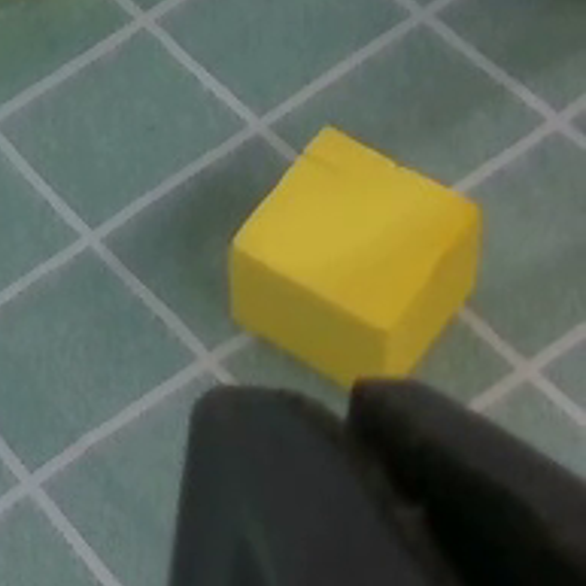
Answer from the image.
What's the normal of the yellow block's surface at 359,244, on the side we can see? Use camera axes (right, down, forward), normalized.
x=0.01, y=-0.46, z=-0.89
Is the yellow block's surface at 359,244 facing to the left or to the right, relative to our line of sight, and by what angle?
2 degrees to the right
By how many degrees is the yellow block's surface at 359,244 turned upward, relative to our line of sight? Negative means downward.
29
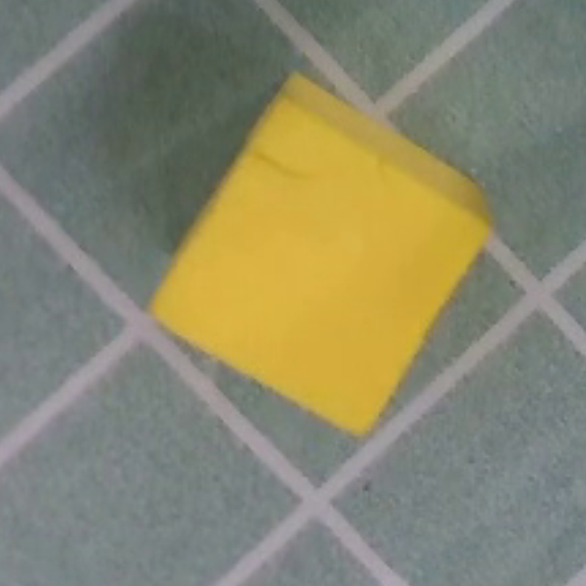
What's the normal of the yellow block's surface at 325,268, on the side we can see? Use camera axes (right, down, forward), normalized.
x=-0.02, y=0.20, z=-0.98
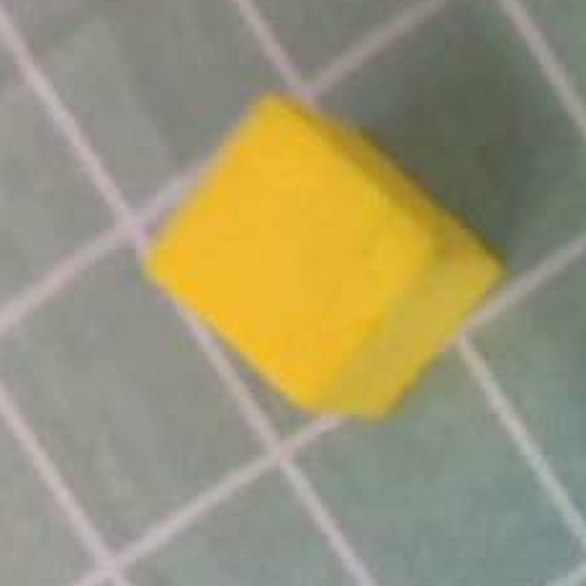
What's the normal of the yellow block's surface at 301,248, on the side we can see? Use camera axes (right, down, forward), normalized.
x=-0.36, y=-0.08, z=-0.93
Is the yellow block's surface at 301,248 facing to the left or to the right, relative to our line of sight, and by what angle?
21 degrees to the left
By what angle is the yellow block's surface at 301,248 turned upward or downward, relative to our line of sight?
7 degrees upward
